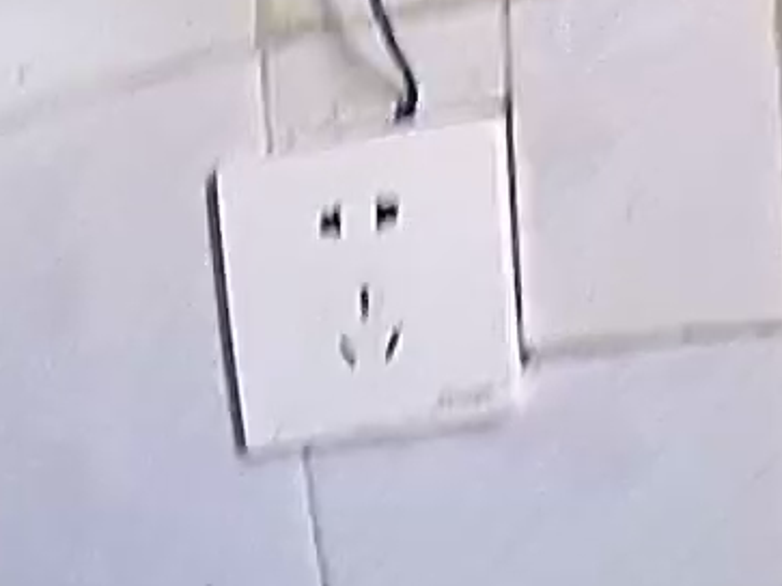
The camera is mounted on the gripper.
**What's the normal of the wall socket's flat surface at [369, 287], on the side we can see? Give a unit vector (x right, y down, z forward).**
x=-0.37, y=0.11, z=-0.92

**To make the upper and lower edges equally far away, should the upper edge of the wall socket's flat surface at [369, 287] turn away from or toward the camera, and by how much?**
Turn it 7 deg away from the camera.

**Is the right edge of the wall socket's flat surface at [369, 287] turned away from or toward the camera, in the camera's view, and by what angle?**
22 deg toward.

